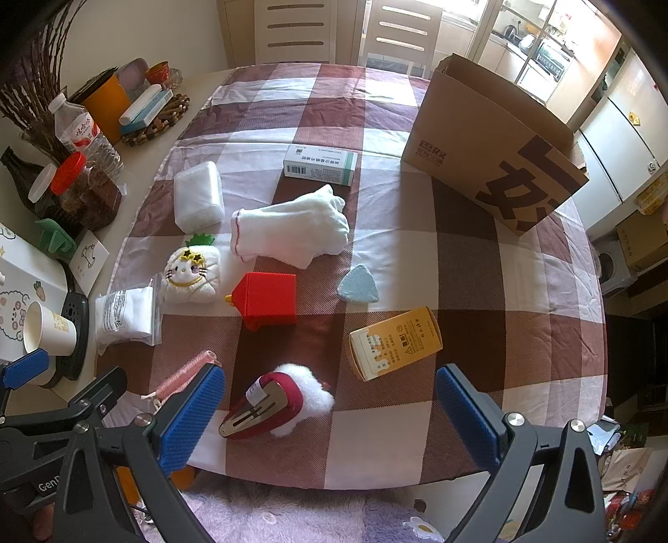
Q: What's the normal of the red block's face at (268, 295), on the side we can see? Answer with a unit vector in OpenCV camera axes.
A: [0.17, -0.35, -0.92]
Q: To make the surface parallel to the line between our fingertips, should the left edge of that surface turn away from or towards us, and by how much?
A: Turn it 9° away from us.
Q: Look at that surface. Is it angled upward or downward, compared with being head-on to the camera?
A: Upward.
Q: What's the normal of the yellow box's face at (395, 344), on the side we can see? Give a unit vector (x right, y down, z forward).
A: [0.06, -0.38, -0.92]
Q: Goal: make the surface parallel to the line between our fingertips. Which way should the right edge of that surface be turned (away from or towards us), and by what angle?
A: Turn it 2° towards us.
